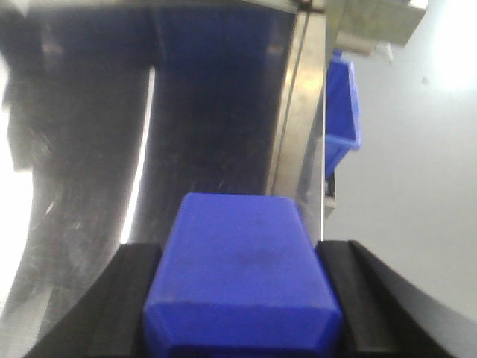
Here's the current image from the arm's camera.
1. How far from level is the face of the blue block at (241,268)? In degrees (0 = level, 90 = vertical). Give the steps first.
Normal (right, down, forward): [0.00, -0.91, -0.41]
Up: [0.07, -0.61, -0.79]
Result: 28°.
